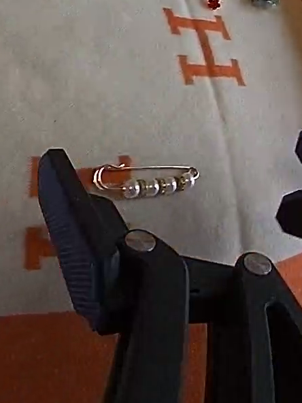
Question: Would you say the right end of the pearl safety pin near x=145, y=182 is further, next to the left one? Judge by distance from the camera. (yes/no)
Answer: yes

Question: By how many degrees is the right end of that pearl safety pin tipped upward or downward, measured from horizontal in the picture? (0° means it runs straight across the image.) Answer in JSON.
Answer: {"direction": "up", "degrees": 2}

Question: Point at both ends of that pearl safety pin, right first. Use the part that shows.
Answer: x=199, y=179 and x=91, y=183

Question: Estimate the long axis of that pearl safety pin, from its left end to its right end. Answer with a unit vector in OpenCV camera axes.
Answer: (0.85, -0.02, 0.52)

